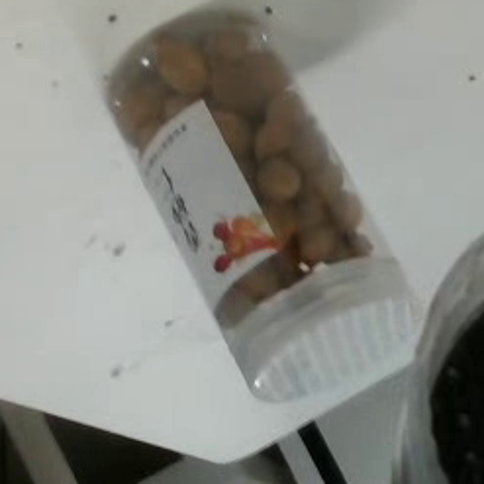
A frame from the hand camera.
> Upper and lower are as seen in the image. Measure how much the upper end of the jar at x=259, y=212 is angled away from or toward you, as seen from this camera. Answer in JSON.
{"direction": "away", "degrees": 25}
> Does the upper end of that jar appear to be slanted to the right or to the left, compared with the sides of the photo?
Left
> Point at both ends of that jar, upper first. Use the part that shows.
x=162, y=26 and x=349, y=384
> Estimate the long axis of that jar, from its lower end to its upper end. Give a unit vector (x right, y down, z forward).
(-0.41, -0.82, 0.40)
